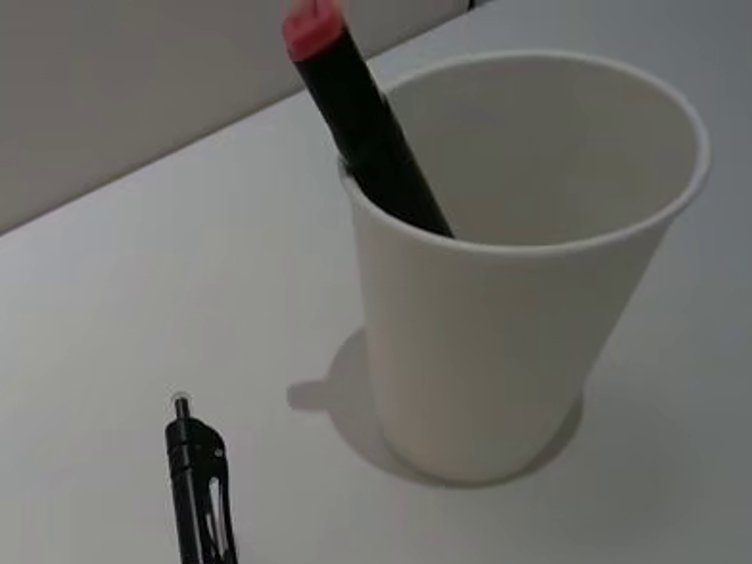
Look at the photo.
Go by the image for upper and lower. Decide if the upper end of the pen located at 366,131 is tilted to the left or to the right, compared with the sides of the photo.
left
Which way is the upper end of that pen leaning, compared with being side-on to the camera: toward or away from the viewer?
toward
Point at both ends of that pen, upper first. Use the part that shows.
294,8 and 434,245
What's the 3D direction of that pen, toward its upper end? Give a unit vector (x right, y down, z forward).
[-0.43, -0.60, -0.68]
